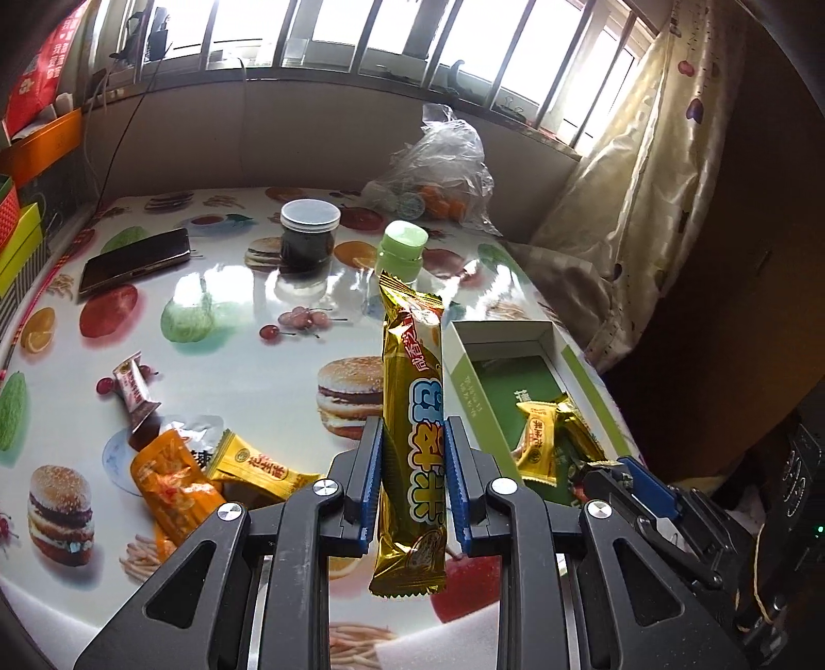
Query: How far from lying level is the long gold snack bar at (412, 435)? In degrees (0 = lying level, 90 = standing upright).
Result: 13°
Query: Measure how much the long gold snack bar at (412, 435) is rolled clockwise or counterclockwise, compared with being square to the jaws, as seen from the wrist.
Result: CCW by 1°
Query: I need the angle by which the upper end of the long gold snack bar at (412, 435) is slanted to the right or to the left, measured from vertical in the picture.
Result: Left by 1°
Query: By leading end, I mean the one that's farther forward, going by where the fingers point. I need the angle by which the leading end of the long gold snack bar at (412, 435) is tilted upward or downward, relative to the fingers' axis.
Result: Up by 46°
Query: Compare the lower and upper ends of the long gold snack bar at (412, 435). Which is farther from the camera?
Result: Upper
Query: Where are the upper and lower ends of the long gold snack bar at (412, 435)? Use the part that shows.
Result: (409, 272) and (416, 596)
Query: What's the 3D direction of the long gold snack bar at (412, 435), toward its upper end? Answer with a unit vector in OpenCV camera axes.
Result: (-0.02, -0.86, 0.51)
